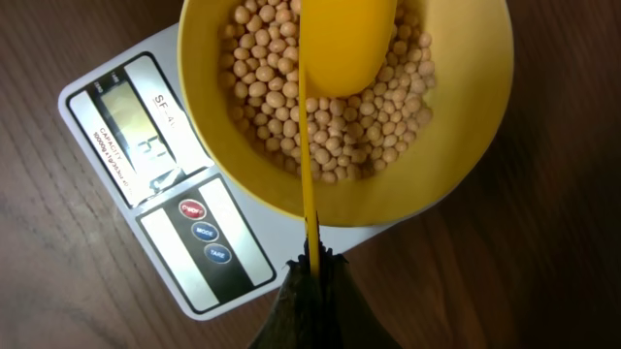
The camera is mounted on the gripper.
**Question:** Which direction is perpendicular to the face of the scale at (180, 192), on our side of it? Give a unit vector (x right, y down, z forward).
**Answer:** (0.00, 0.15, -0.99)

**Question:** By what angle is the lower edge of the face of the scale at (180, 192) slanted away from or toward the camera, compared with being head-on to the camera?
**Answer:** Away from the camera by 13 degrees

